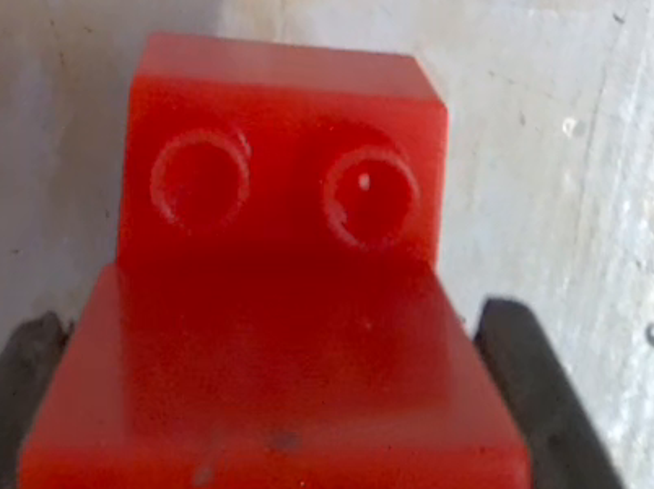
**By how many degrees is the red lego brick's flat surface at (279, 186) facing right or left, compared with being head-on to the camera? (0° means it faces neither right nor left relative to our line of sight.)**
4 deg right.

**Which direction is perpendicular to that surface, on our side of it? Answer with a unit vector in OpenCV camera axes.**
[0.10, 0.14, -0.98]

